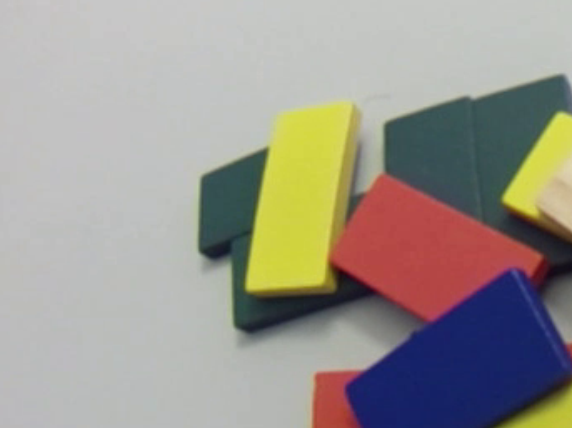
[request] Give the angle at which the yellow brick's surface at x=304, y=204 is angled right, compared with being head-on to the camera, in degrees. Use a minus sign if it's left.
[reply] -35
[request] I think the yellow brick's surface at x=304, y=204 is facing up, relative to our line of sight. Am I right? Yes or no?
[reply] yes
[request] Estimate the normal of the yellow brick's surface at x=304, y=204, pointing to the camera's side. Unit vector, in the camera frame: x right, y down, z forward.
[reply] x=-0.55, y=-0.34, z=-0.76
